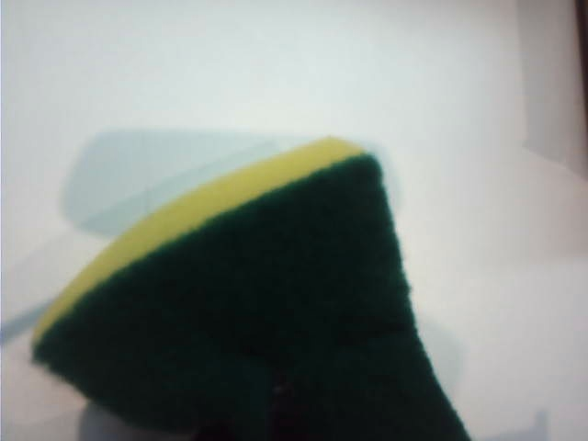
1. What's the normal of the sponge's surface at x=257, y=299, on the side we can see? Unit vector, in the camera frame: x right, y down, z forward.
x=0.31, y=0.06, z=-0.95
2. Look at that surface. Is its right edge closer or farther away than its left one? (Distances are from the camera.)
farther away
